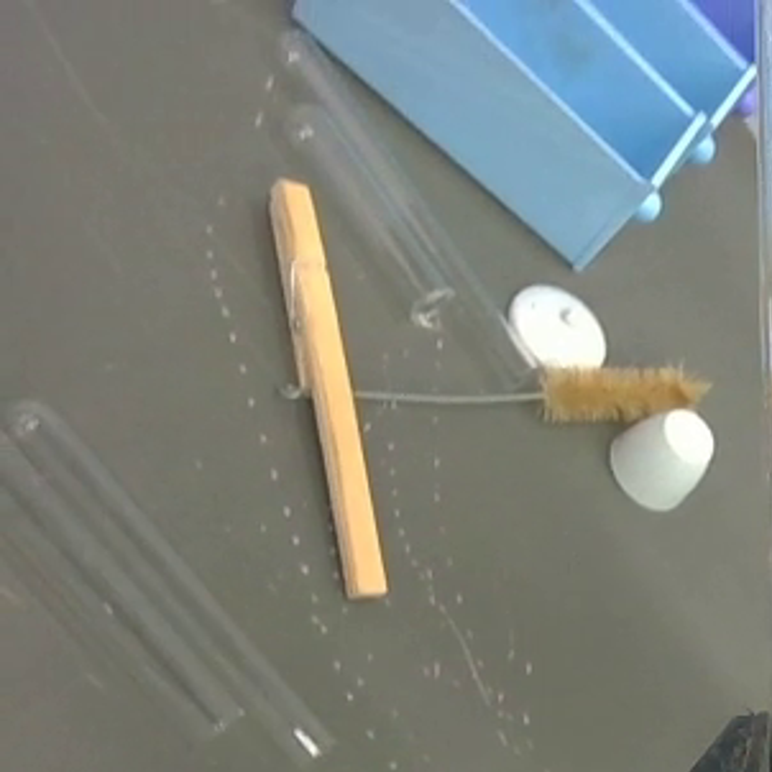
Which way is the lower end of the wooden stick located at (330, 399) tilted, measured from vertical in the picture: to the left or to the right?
To the right.
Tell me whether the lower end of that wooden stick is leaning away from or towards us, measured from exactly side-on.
Towards us.
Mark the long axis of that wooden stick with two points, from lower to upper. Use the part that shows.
(372, 598) and (284, 180)
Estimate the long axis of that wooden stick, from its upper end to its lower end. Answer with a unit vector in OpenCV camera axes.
[0.15, 0.88, -0.45]
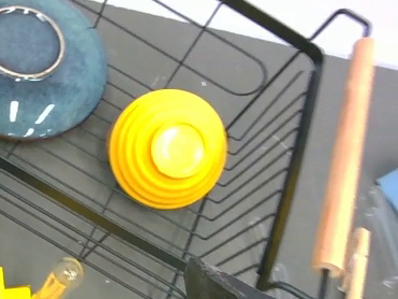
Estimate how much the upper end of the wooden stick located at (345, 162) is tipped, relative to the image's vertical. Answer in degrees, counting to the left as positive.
-10
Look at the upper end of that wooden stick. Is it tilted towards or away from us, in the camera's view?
Away from us.
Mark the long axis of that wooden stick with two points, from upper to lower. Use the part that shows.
(367, 37) and (326, 275)
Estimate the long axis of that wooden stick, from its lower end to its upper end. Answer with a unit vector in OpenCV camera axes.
[0.26, -0.68, 0.68]
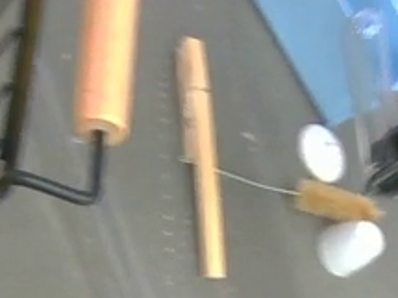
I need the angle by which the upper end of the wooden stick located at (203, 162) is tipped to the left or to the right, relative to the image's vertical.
To the left by 6°.
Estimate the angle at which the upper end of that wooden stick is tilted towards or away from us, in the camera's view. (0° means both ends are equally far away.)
Away from us by 23°.
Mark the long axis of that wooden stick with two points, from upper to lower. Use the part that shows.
(189, 37) and (216, 277)
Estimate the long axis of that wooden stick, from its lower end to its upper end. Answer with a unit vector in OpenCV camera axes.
[-0.10, -0.91, 0.39]
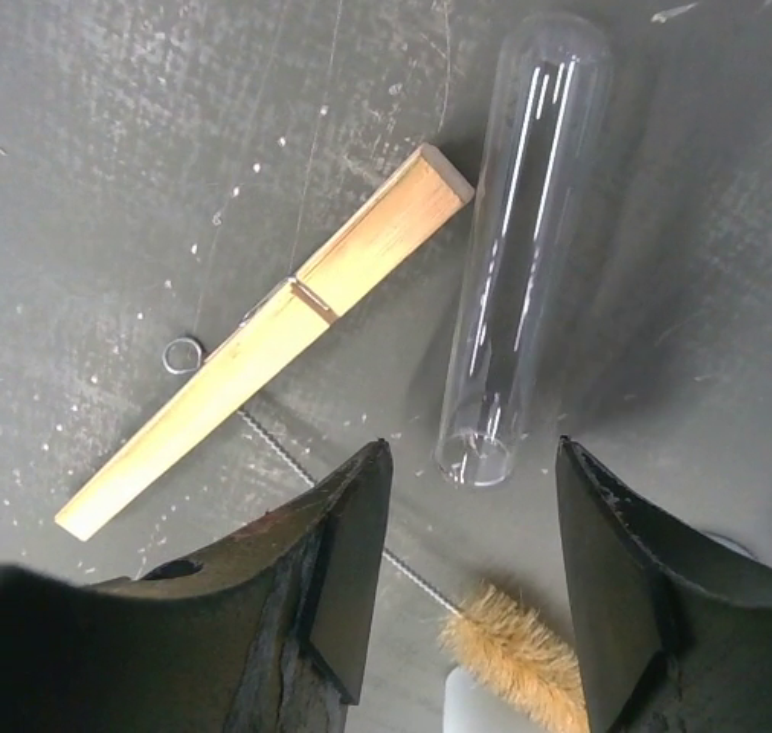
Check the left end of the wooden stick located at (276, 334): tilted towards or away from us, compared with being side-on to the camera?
Away from us.
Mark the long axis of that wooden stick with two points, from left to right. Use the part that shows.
(67, 530) and (455, 168)
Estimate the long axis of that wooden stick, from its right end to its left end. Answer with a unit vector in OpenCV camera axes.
[-0.65, 0.51, 0.56]
